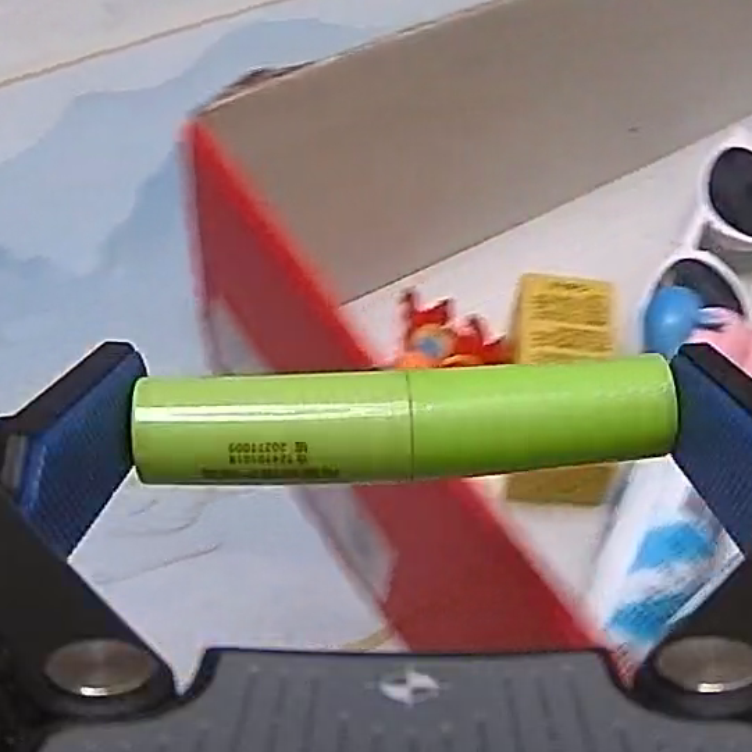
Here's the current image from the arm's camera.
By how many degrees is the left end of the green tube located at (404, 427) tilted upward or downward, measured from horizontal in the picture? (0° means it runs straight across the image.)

3 degrees downward

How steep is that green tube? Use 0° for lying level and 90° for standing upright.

5 degrees

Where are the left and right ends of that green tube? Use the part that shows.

(131, 431) and (677, 407)

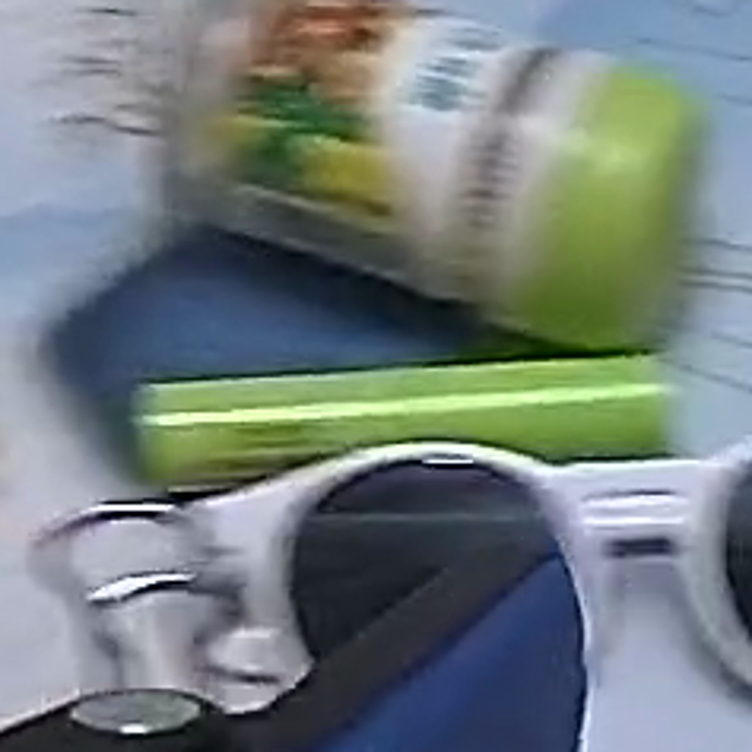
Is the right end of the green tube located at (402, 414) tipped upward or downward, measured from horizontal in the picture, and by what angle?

4 degrees upward

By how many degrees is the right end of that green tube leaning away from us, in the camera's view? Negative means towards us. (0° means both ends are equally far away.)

2

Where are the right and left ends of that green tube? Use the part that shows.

(672, 394) and (133, 431)

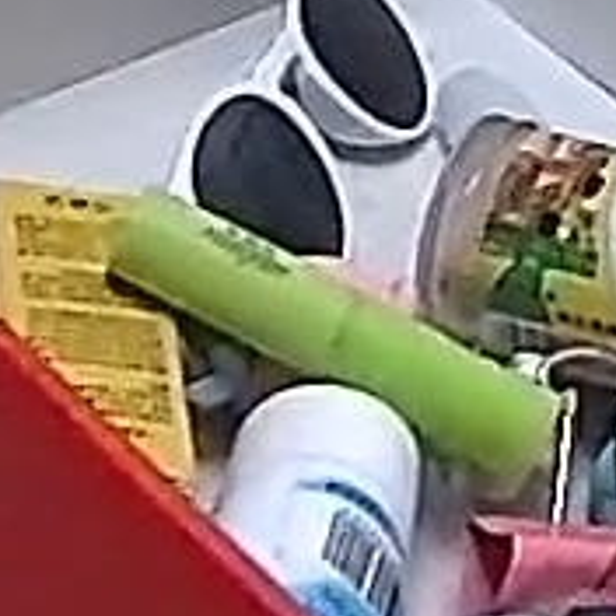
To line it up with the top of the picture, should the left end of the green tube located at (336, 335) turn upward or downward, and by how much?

turn it 28 degrees downward

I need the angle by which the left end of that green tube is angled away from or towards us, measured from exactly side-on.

6 degrees towards us

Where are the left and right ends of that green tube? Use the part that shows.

(116, 219) and (555, 452)

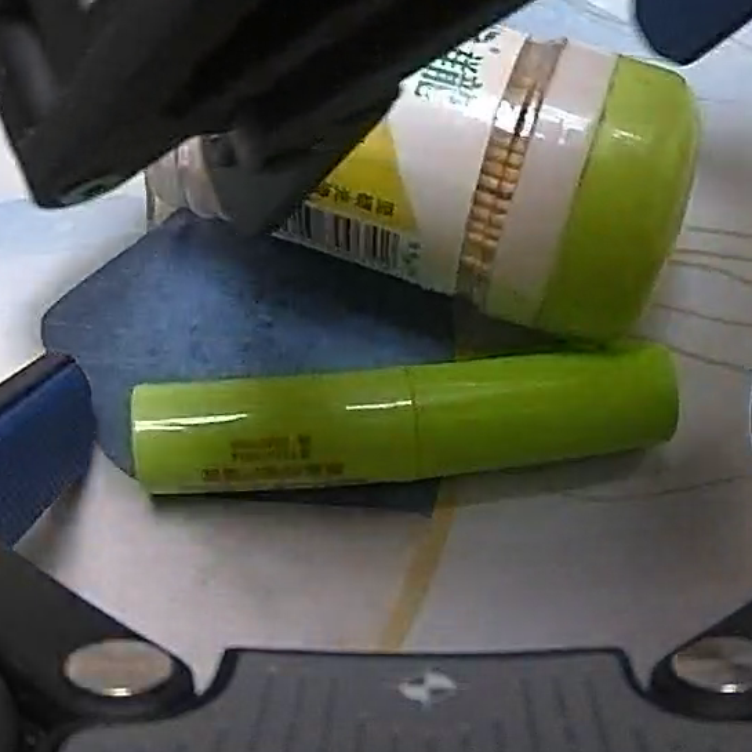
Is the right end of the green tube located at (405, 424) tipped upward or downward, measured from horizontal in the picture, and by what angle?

6 degrees upward

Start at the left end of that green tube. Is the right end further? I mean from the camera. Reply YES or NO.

YES

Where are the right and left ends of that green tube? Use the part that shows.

(677, 388) and (132, 445)

